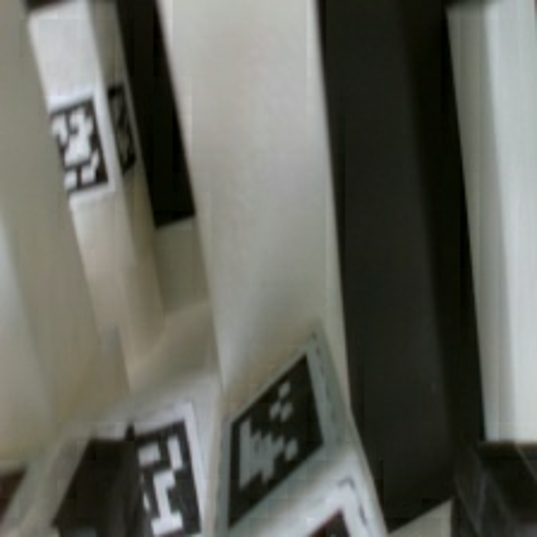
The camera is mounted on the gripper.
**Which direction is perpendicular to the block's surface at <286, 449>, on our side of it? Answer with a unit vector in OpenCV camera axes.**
x=-0.48, y=-0.82, z=-0.31

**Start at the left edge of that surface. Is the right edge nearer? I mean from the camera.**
Yes

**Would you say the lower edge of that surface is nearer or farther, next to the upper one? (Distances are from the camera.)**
Nearer

